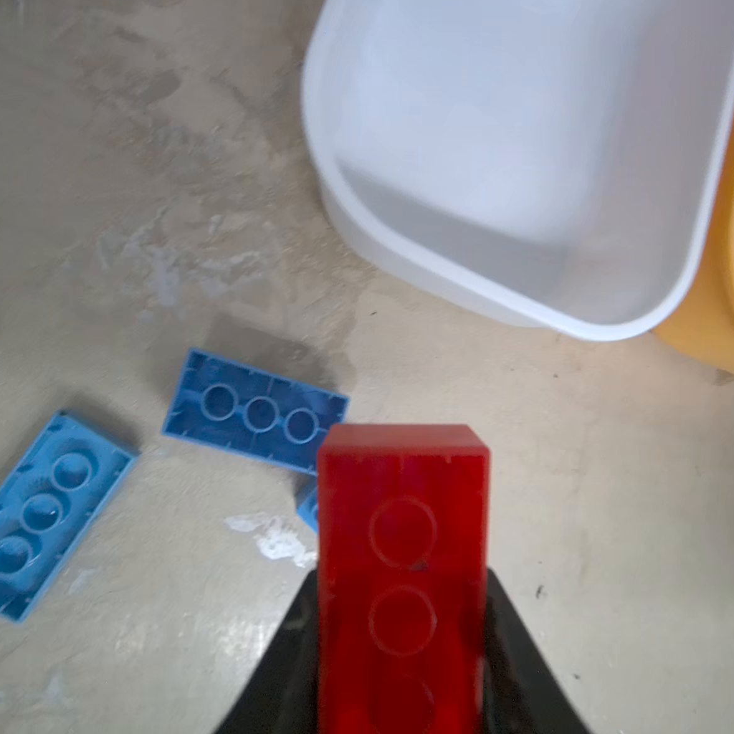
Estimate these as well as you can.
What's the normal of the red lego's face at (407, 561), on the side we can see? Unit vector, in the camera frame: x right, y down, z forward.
x=-0.04, y=0.03, z=-1.00
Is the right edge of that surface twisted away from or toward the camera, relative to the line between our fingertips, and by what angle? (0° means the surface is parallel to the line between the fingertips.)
1° away.
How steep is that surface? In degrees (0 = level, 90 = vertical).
13°.
